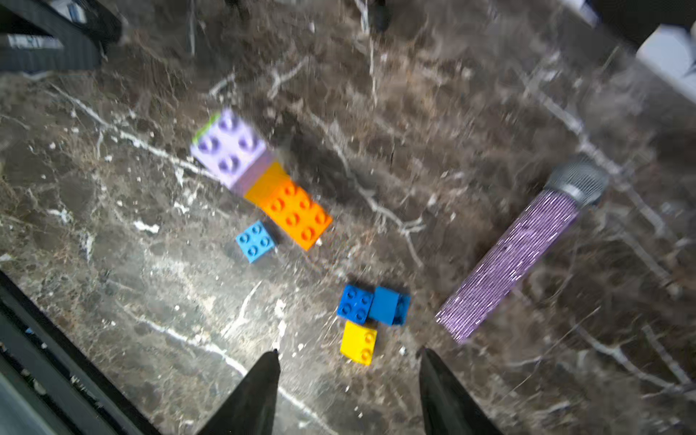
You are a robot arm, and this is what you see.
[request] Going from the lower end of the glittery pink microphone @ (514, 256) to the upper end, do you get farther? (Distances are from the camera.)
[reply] yes
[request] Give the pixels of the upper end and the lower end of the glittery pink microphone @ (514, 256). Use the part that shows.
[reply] (596, 160) and (448, 333)
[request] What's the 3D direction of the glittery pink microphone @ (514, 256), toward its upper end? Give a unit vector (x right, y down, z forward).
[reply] [0.70, -0.71, 0.08]
